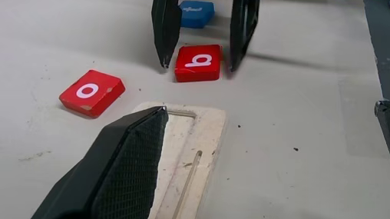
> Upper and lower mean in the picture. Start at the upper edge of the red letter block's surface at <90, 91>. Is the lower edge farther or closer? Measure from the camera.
Closer.
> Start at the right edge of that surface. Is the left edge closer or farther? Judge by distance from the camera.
Farther.
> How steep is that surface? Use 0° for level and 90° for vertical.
2°.
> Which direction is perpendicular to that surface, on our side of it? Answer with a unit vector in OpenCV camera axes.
x=-0.18, y=-0.65, z=-0.74
